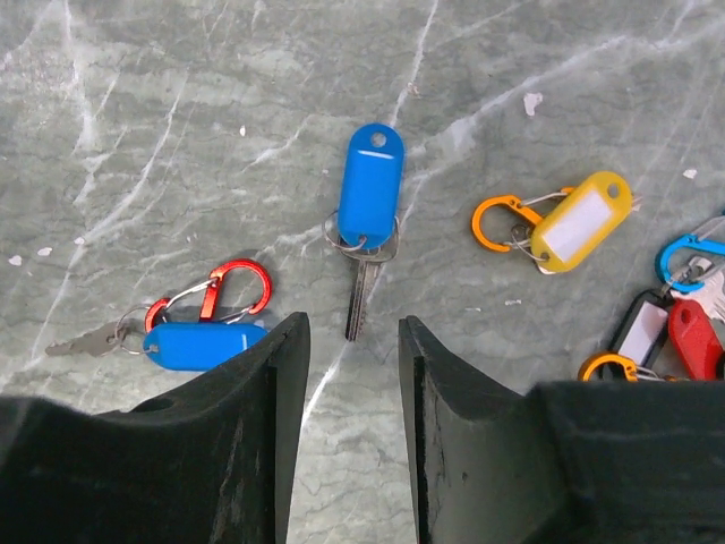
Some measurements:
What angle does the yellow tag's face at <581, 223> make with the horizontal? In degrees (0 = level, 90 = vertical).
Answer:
5°
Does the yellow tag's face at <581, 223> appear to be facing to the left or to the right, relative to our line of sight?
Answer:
Right
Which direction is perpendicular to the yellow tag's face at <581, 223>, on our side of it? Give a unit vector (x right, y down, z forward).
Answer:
x=0.10, y=0.01, z=-1.00
